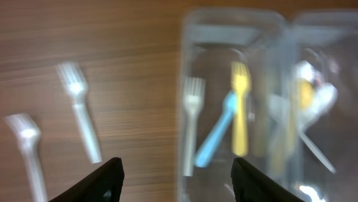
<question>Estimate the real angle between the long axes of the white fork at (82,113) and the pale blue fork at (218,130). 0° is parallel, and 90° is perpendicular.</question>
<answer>45°</answer>
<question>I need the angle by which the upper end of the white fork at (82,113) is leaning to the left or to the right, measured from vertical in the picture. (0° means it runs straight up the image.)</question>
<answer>16° left</answer>
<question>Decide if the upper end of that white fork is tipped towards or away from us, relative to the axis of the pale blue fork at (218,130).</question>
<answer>away</answer>
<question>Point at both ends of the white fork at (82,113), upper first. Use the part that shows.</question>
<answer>(68,62) and (96,163)</answer>
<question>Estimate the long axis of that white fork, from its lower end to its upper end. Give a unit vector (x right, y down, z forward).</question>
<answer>[-0.29, -0.96, 0.04]</answer>
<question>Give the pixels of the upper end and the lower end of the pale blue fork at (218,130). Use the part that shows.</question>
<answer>(237,93) and (199,167)</answer>
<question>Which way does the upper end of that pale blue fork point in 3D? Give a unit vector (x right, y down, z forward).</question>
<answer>[0.47, -0.88, 0.04]</answer>
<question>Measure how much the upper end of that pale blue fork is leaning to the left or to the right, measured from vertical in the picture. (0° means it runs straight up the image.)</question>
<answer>28° right</answer>
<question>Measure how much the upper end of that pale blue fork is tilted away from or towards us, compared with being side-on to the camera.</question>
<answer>0°</answer>
